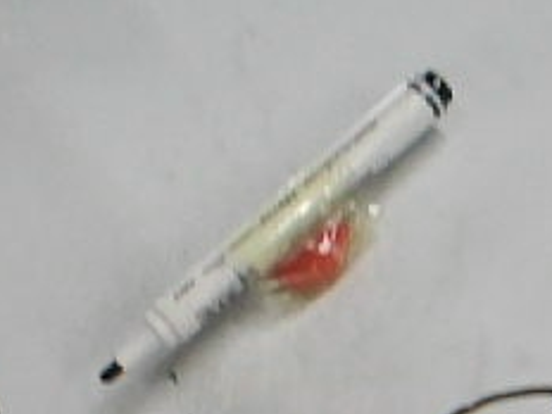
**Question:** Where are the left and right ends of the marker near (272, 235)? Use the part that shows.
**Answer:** (105, 384) and (444, 80)

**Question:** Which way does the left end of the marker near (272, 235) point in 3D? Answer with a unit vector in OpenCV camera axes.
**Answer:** [-0.74, 0.65, -0.19]

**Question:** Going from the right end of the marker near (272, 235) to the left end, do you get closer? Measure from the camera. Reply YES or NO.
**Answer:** YES

